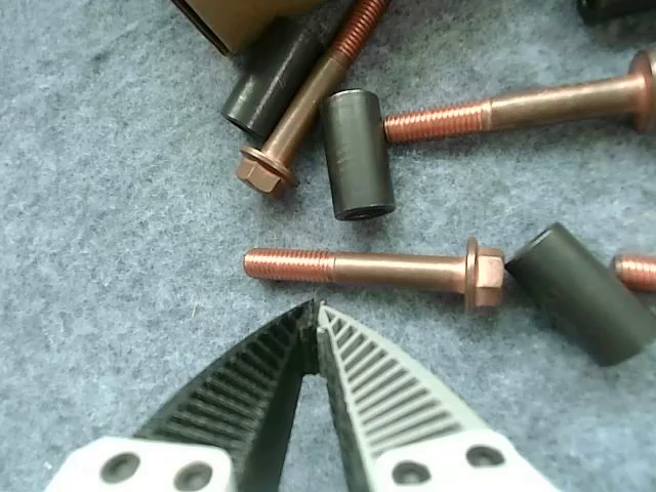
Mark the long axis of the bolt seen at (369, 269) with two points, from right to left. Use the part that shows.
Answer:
(503, 278) and (243, 261)
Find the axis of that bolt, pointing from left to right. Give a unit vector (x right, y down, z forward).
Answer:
[0.95, 0.05, -0.32]
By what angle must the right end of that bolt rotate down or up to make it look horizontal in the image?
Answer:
Turn it up by 4 degrees.
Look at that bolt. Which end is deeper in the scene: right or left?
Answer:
The left end.
